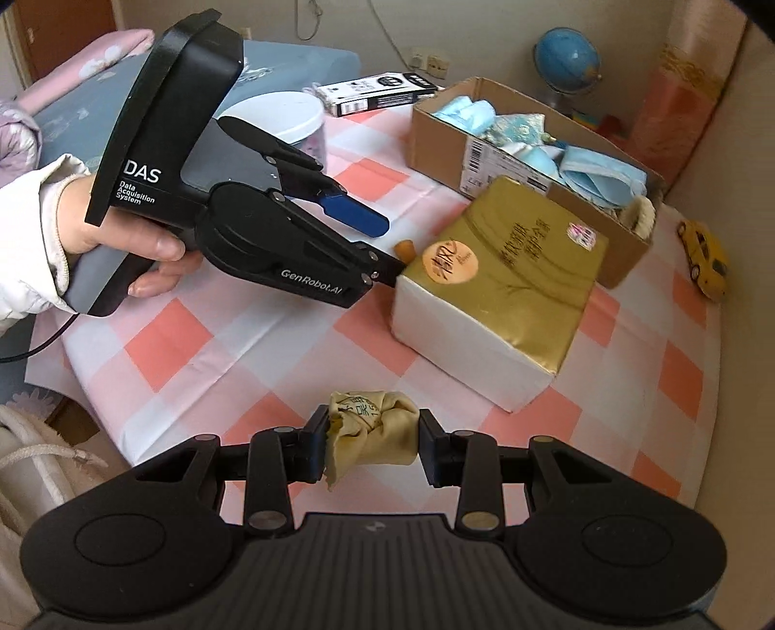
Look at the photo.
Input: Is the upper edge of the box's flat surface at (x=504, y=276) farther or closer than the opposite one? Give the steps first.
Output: Normal (right, down, forward): [0.06, -0.53, -0.85]
Result: farther
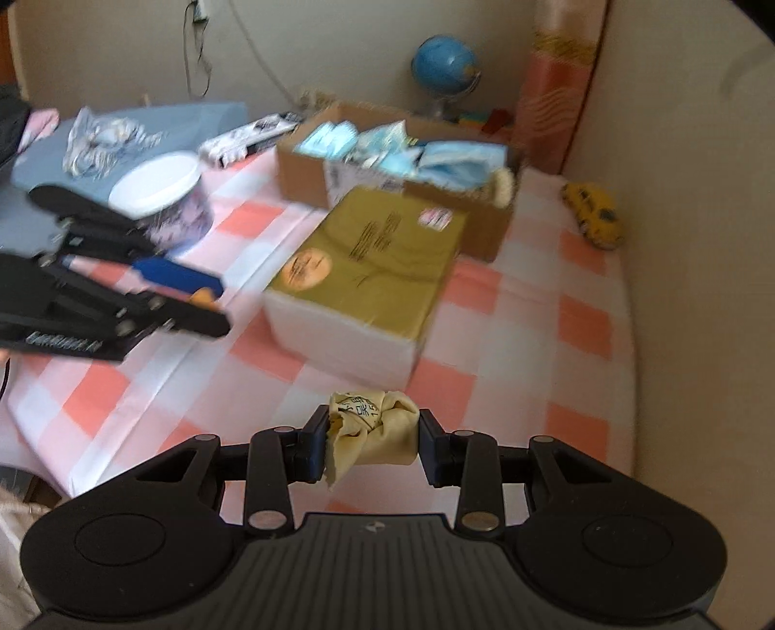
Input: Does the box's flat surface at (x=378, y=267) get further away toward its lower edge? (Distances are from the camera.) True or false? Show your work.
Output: Normal (right, down, forward): [0.07, -0.62, -0.78]
Result: false
